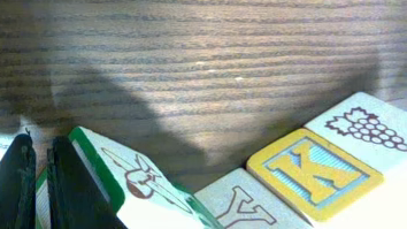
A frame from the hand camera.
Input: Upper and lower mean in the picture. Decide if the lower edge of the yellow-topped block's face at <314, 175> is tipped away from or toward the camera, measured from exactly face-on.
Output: toward
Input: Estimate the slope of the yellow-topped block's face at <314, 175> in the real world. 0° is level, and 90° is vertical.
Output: 82 degrees
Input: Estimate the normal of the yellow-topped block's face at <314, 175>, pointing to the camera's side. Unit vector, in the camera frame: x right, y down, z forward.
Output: [-0.19, -0.79, -0.59]
